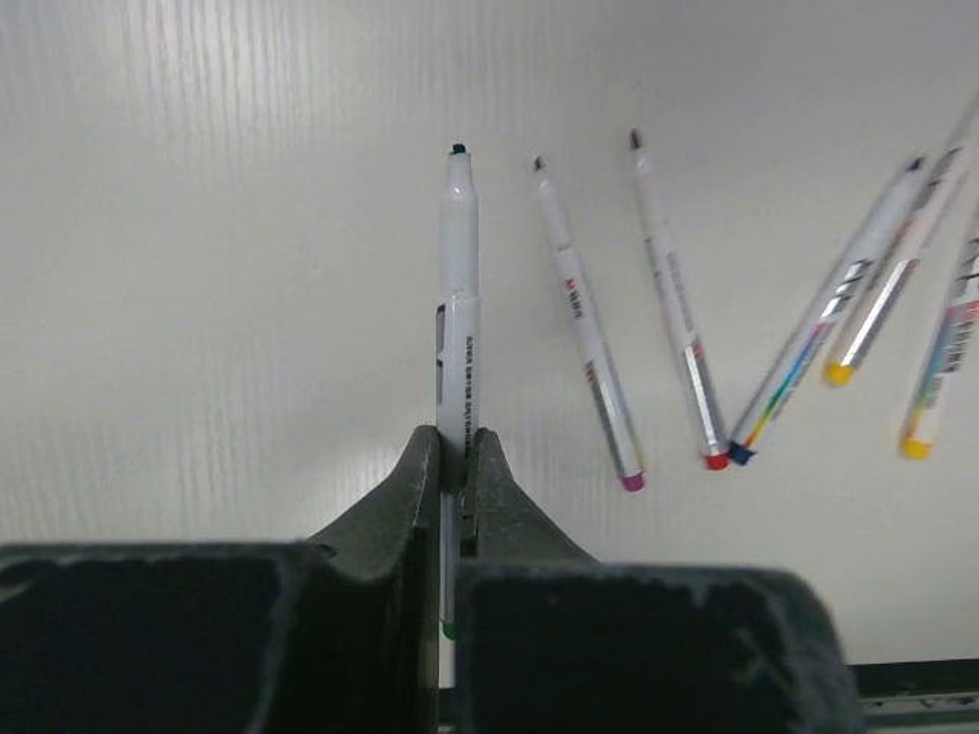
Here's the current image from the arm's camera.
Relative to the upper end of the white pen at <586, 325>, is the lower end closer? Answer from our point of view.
No.
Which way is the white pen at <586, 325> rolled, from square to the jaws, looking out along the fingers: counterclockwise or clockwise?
CCW.
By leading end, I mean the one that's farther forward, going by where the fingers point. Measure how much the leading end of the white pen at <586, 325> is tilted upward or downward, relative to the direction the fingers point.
Up by 54°.
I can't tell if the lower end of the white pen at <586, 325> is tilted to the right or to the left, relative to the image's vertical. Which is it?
Right.
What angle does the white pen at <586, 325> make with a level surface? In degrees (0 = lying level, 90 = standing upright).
1°.
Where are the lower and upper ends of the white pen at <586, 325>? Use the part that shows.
<635, 490> and <536, 158>
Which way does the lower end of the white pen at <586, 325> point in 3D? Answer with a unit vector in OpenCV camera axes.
[0.31, 0.92, 0.22]
